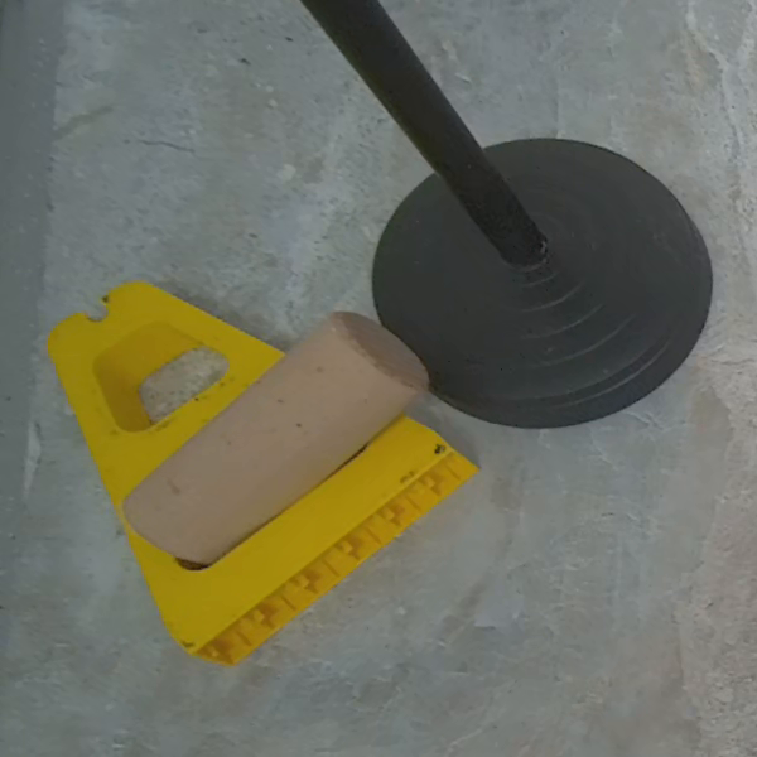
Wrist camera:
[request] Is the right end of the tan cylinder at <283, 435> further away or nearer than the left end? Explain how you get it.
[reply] Ends: right <398, 338>; left <155, 545>
Axis, left to right (right, down, forward): (0.64, -0.68, -0.36)
Result: nearer
